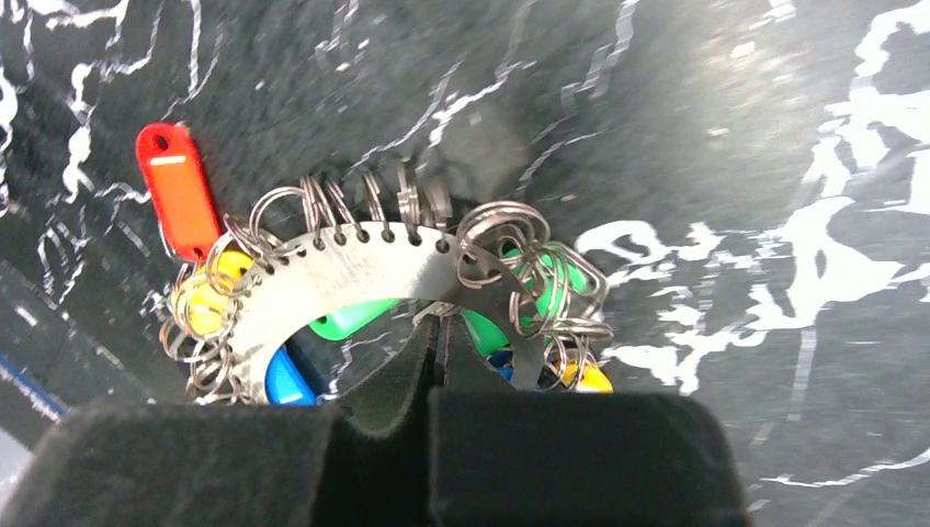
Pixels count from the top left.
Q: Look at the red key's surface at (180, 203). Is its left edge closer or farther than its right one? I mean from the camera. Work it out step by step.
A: Normal (right, down, forward): [-0.16, 0.39, -0.91]
Result: farther
